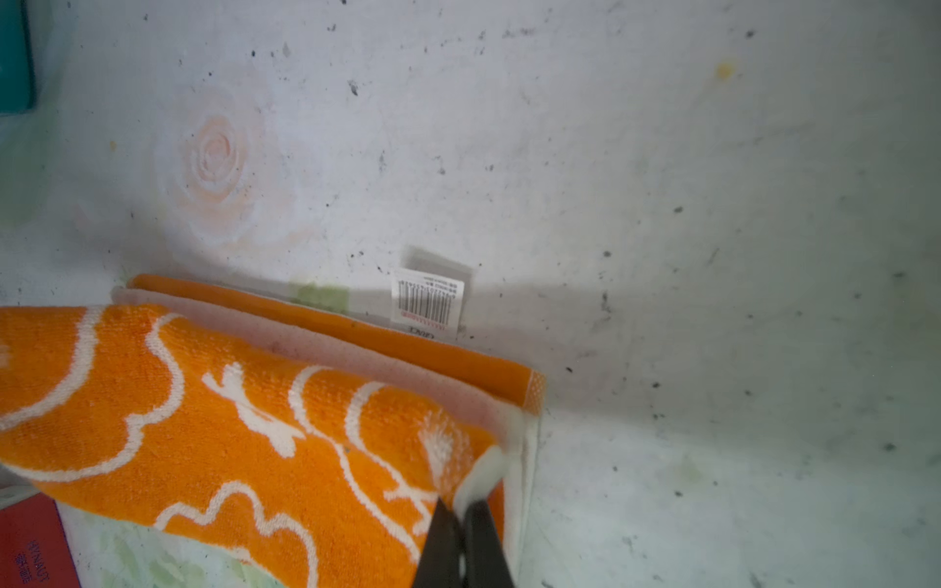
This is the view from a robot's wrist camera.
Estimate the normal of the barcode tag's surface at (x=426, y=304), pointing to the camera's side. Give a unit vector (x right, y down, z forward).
[-0.32, 0.10, -0.94]
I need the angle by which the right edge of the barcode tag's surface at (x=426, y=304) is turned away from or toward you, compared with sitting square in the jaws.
21° toward me.
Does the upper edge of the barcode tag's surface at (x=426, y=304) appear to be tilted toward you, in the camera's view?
Yes.
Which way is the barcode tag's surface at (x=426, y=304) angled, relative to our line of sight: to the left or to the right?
To the left.
